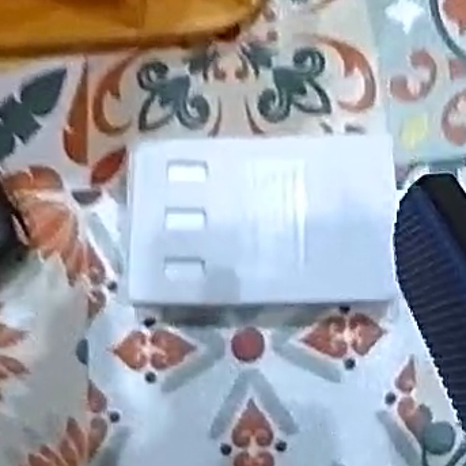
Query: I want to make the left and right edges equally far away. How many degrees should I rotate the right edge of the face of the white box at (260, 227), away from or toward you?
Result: Turn it away from me by 3°
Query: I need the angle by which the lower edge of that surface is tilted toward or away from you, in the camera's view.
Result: Toward by 12°
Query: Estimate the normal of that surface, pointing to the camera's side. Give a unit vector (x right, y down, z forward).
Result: x=-0.08, y=-0.20, z=-0.98
